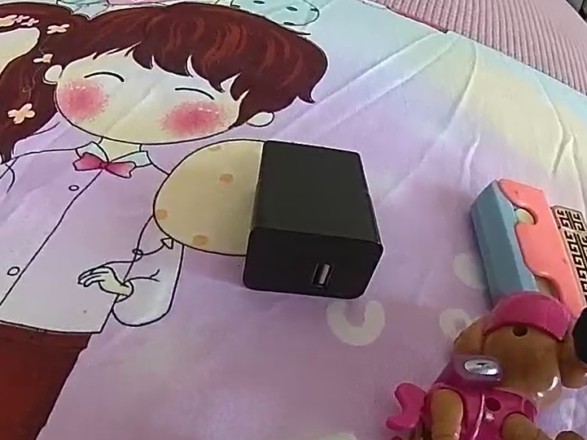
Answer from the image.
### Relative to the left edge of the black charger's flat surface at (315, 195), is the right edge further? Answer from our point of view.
Yes.

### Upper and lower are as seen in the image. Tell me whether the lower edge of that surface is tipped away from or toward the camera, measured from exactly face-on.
Toward the camera.

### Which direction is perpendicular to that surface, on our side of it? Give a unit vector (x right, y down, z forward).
x=0.17, y=-0.73, z=-0.66

